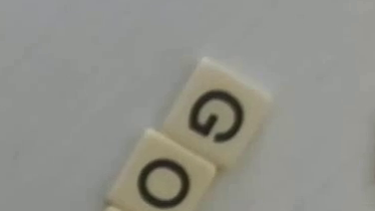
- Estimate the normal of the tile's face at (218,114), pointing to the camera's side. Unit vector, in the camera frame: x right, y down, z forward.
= [0.26, -0.03, -0.97]
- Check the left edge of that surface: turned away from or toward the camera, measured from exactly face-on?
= toward the camera
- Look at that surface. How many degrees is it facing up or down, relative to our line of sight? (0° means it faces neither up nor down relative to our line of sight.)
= 1° up
